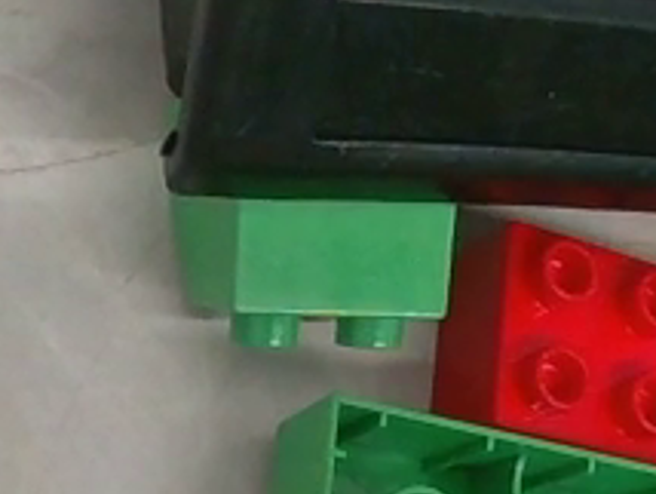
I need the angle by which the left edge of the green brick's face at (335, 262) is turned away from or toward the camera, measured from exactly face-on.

24° toward.

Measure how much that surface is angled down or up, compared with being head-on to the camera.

4° down.

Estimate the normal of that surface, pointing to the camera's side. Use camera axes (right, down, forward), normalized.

(0.41, 0.05, -0.91)

